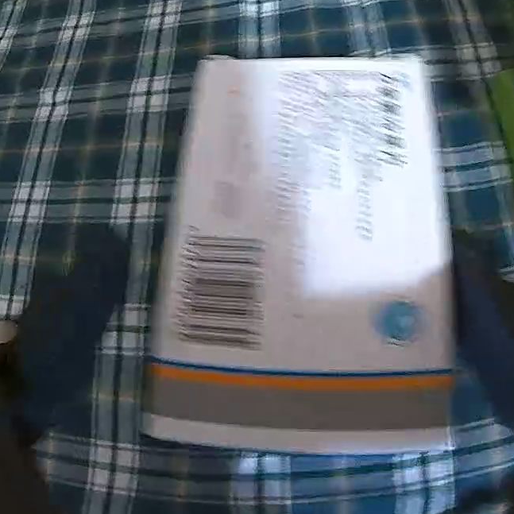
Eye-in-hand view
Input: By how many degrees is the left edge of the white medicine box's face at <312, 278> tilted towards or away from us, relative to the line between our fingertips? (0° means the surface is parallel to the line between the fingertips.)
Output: away from us by 6 deg
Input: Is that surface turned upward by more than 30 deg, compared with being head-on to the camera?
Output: no
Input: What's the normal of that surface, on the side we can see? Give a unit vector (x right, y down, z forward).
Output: [-0.13, -0.32, -0.94]
